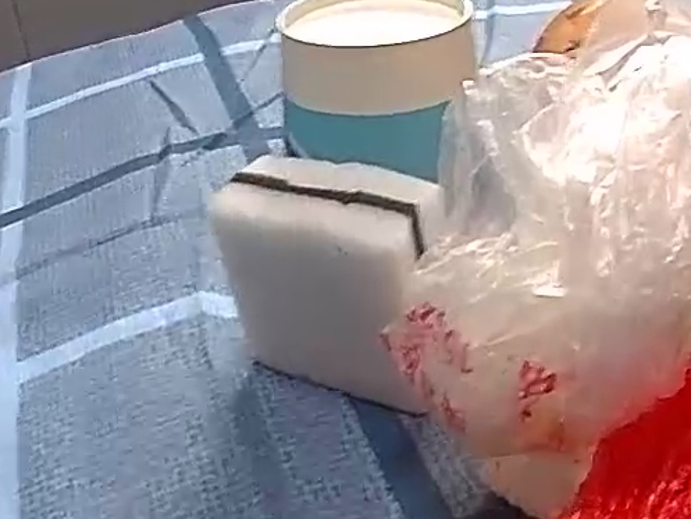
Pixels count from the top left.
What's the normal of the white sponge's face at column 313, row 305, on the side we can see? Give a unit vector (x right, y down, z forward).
x=-0.46, y=0.55, z=-0.70
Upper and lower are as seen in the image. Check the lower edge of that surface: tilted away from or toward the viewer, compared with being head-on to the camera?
Away
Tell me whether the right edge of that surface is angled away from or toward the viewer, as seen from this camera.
Toward
